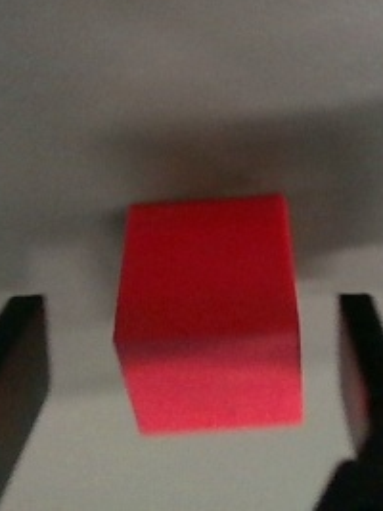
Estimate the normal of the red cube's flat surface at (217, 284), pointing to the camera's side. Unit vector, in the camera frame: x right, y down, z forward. (-0.12, -0.54, -0.84)
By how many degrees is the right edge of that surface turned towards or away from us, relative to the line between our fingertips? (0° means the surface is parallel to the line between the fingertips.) towards by 4°
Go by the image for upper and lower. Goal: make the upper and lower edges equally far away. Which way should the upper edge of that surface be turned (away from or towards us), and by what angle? turn it towards us by 30°
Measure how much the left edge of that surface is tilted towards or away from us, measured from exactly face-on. away by 6°
